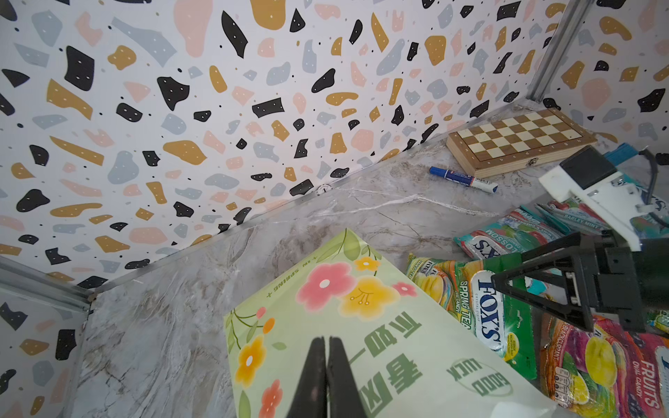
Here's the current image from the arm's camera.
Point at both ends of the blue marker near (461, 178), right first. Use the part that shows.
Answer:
(496, 189) and (429, 169)
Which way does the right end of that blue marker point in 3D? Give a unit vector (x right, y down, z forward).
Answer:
x=0.79, y=0.36, z=-0.49
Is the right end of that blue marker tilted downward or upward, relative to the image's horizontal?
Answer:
down
